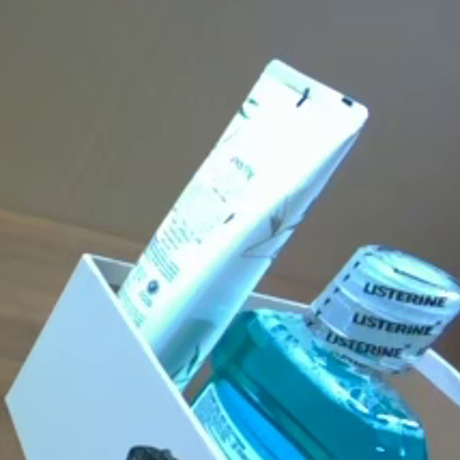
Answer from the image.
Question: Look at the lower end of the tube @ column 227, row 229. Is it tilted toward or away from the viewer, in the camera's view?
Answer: away from the viewer

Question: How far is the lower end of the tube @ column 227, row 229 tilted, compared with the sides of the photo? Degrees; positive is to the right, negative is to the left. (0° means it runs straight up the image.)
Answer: -33

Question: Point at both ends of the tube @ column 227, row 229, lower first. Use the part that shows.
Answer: column 138, row 364 and column 328, row 77

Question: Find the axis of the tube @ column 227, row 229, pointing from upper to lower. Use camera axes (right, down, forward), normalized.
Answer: x=-0.48, y=0.86, z=0.17

